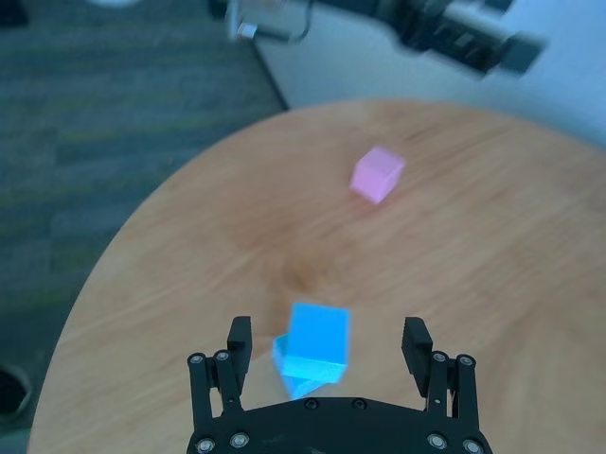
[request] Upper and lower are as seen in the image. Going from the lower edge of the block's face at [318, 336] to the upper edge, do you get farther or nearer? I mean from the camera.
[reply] Farther
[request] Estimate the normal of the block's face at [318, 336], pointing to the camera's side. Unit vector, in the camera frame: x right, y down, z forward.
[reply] x=0.10, y=-0.65, z=-0.75
